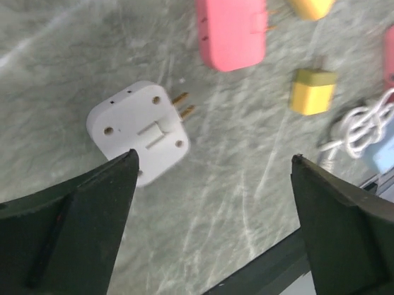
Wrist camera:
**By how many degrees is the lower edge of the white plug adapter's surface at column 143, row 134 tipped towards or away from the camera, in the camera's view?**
Away by 20°

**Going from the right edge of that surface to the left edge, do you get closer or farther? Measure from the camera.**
Closer

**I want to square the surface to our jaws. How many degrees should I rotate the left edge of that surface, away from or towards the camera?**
Turn it away from the camera by 38°

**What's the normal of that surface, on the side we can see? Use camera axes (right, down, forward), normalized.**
(0.53, 0.35, -0.77)

